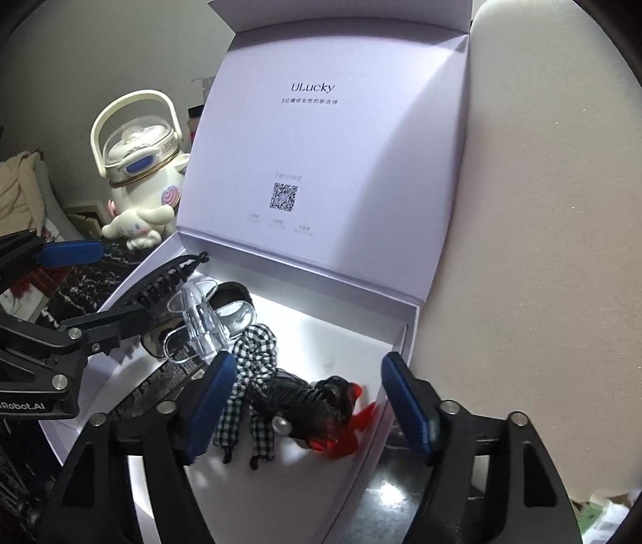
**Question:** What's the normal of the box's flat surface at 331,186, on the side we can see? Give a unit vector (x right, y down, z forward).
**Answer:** (-0.32, 0.13, -0.94)

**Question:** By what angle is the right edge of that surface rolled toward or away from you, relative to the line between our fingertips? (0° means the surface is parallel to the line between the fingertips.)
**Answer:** 22° toward me

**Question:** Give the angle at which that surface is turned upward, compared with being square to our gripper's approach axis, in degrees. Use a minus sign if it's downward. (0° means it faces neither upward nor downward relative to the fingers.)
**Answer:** 3

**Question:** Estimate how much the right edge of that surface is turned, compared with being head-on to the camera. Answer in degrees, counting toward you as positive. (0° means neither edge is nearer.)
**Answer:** 17

